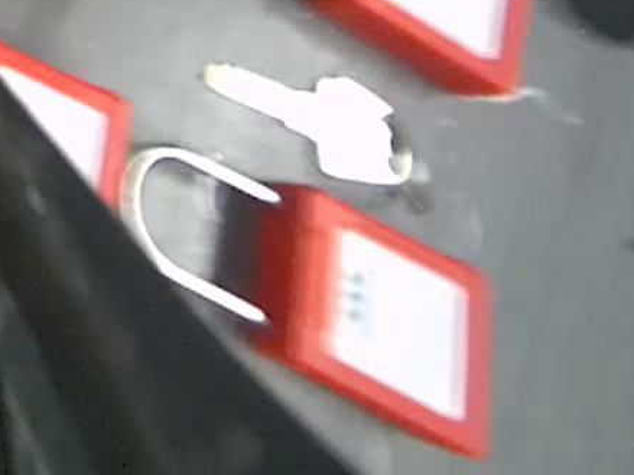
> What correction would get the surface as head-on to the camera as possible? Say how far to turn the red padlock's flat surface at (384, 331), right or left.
Turn it left by 37 deg
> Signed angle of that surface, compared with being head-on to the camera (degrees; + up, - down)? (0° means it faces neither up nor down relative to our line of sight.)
-4
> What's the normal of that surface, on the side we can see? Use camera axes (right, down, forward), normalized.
[0.58, 0.01, -0.82]
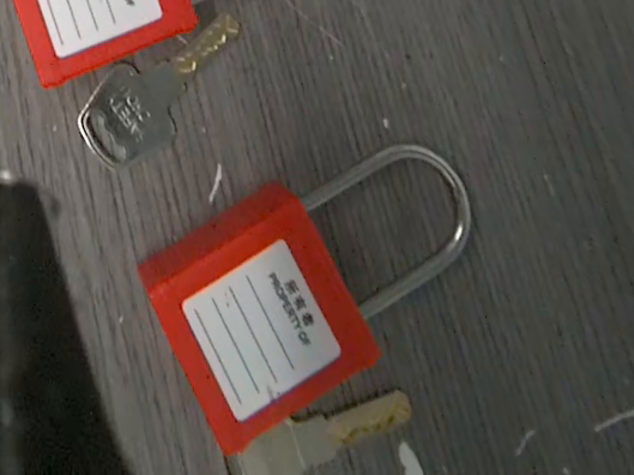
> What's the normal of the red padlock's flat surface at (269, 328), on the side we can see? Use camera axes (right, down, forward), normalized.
[0.32, 0.24, -0.92]
